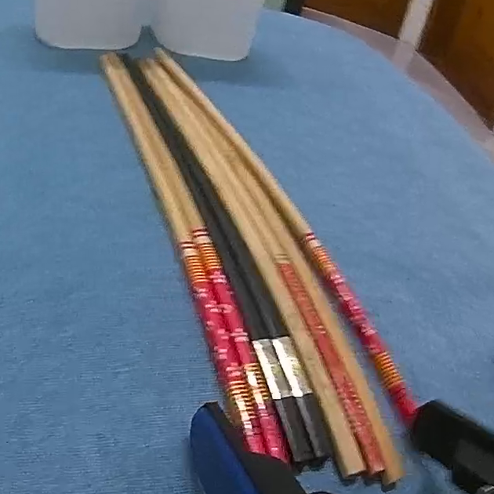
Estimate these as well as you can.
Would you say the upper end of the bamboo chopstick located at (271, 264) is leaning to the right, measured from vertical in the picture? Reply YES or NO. NO
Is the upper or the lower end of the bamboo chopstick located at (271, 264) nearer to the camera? the lower end
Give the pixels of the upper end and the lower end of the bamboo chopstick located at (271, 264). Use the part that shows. (149, 62) and (360, 481)
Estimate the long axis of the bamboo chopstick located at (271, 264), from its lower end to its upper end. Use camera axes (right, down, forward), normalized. (-0.38, -0.73, 0.57)
